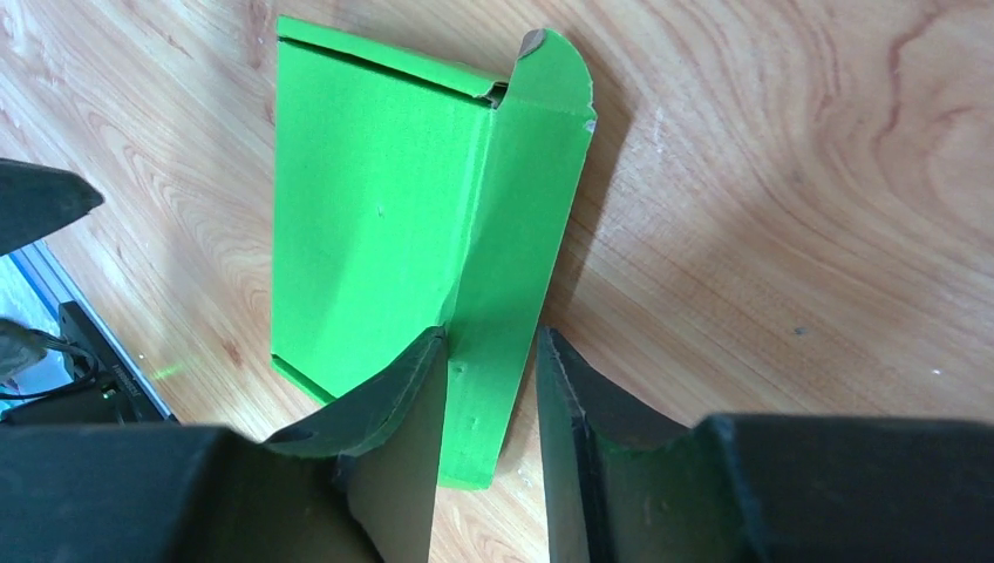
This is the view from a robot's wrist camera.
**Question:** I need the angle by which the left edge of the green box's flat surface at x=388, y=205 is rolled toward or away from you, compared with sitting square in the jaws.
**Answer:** Away by 31°.

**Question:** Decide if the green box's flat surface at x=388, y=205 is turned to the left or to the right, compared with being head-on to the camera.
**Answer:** Left.

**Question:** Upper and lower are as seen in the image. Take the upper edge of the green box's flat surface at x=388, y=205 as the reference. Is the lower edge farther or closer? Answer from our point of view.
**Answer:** Farther.

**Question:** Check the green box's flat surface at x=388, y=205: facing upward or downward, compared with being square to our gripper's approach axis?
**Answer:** Up.

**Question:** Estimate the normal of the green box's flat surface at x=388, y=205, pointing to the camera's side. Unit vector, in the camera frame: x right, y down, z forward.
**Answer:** [-0.51, 0.30, -0.81]

